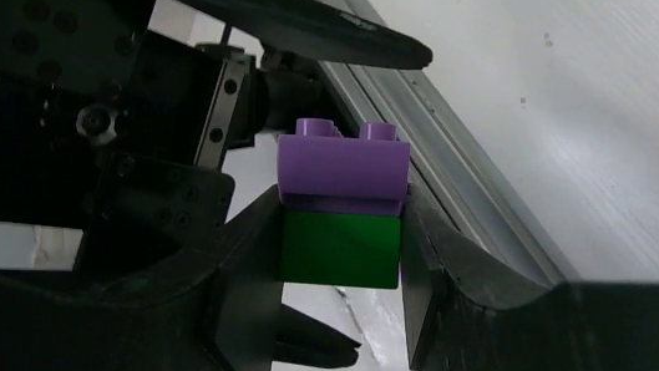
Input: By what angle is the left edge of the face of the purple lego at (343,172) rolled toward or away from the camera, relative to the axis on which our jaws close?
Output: 1° away from the camera
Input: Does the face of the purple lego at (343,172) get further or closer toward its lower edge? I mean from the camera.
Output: further
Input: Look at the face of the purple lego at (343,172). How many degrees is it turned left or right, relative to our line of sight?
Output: 4° left
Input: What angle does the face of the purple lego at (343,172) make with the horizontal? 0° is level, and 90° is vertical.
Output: 49°
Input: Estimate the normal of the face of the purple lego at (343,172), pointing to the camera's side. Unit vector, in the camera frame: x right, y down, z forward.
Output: (-0.10, 0.27, -0.96)
